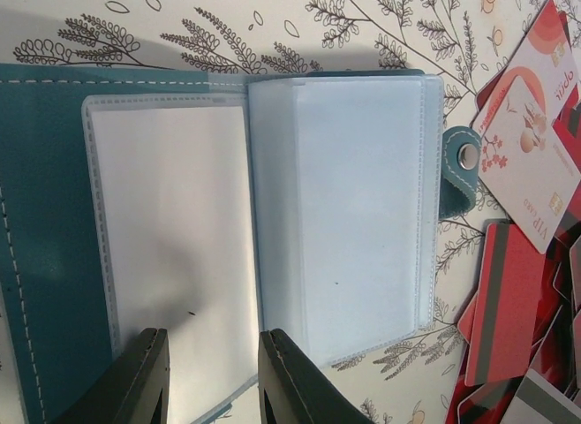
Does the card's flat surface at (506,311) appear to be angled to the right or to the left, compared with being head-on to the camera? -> right
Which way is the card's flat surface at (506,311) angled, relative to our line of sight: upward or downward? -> down
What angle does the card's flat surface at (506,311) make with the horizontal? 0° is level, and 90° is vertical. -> 4°
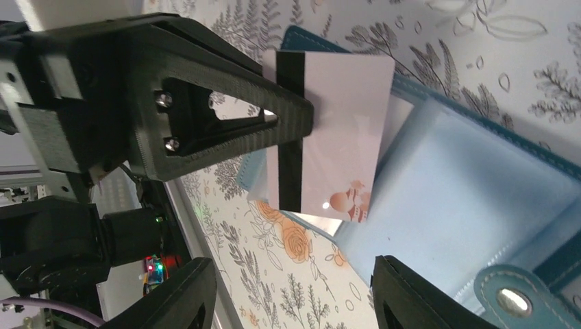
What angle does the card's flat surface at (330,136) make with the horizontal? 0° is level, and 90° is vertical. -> 39°
